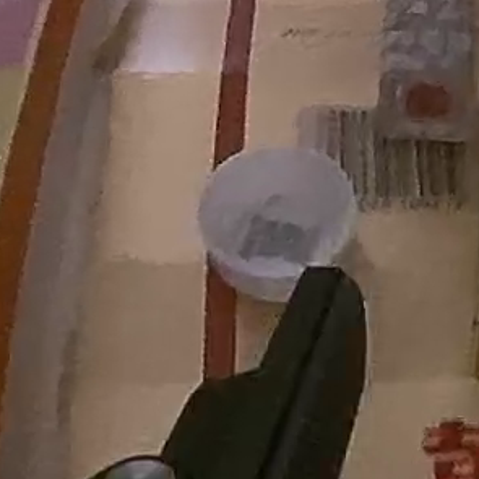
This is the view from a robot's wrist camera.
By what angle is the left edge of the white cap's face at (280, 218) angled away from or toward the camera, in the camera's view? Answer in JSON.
{"direction": "away", "degrees": 3}
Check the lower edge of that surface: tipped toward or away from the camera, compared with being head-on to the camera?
Toward.
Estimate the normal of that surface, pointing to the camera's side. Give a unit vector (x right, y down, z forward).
x=-0.08, y=-0.40, z=-0.91
